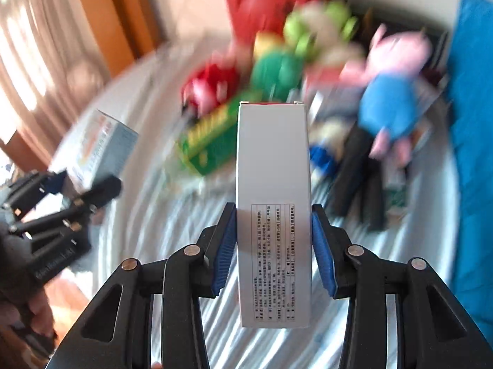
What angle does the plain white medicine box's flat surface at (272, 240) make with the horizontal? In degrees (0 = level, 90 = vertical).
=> 19°
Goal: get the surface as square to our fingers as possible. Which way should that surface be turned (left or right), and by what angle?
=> turn it right by 1°
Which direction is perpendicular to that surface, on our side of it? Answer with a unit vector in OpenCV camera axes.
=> [-0.14, -0.17, -0.97]
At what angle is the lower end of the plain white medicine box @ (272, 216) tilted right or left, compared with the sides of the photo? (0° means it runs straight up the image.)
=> right by 2°
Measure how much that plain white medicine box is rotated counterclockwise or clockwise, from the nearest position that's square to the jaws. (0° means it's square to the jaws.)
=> counterclockwise by 2°
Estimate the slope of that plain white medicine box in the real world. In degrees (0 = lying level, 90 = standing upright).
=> 20°
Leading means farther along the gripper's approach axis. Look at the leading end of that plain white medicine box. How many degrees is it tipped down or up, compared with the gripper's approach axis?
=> up by 57°
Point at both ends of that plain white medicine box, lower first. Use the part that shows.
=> (276, 328) and (269, 102)
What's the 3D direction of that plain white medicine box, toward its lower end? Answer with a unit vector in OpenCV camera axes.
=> [0.00, 0.99, -0.17]
